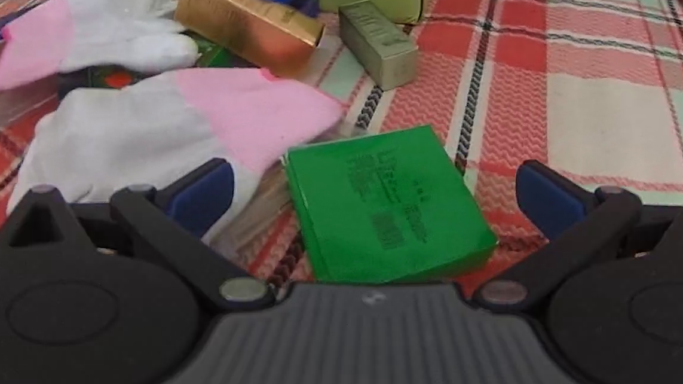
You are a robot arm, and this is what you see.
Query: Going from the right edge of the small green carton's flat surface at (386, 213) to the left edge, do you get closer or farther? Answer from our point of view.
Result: closer
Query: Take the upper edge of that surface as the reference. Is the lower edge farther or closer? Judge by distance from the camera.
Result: closer
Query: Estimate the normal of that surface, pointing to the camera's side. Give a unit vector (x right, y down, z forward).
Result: x=0.08, y=-0.55, z=-0.83
